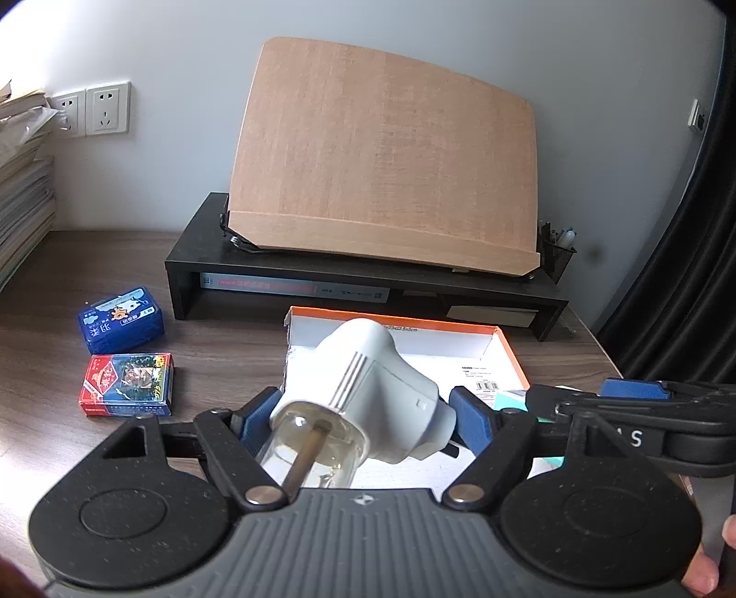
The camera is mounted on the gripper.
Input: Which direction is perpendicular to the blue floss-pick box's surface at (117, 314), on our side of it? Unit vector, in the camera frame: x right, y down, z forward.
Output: x=0.22, y=-0.79, z=-0.57
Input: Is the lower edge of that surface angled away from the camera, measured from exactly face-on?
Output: No.
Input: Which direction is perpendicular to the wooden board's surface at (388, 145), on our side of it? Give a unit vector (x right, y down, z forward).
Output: x=0.24, y=0.07, z=-0.97
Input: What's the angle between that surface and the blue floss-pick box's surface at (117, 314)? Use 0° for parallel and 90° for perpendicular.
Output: 56 degrees.
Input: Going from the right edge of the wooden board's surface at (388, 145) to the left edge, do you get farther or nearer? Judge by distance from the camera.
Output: Nearer.
